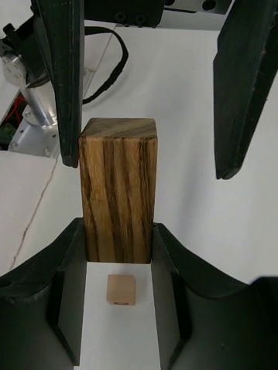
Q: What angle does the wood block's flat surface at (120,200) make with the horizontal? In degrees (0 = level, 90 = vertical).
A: 56°
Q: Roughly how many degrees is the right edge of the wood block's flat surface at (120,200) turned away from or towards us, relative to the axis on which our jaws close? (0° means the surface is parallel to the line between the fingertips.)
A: 2° towards
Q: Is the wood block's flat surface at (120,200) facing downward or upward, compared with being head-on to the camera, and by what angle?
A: 29° down
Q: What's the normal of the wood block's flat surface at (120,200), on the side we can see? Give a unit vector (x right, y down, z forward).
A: [0.02, 0.45, -0.89]
